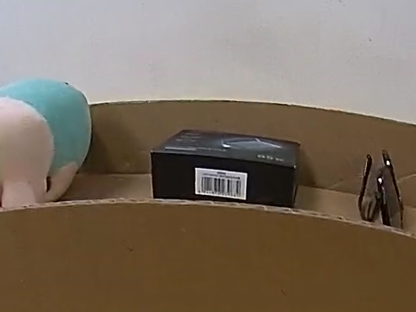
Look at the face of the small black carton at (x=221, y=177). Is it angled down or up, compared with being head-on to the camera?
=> Down.
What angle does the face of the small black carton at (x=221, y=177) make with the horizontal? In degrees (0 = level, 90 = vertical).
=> 86°.
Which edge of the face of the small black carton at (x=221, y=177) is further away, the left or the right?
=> Left.
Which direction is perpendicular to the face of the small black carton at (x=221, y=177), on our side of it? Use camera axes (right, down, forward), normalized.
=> (-0.20, 0.15, -0.97)
